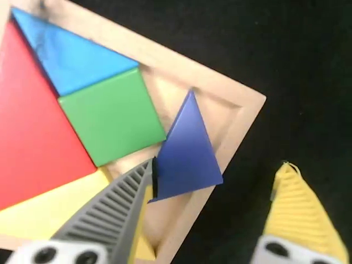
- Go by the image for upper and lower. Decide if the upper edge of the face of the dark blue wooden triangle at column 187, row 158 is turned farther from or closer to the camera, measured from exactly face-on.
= Closer to the camera.
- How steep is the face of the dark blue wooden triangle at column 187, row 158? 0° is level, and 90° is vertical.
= 6°.
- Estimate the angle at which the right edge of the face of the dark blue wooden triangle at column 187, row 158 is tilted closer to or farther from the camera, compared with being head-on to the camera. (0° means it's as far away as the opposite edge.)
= 10° farther from the camera.
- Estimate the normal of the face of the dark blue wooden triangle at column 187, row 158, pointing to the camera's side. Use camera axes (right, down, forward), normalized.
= x=0.11, y=0.38, z=-0.92
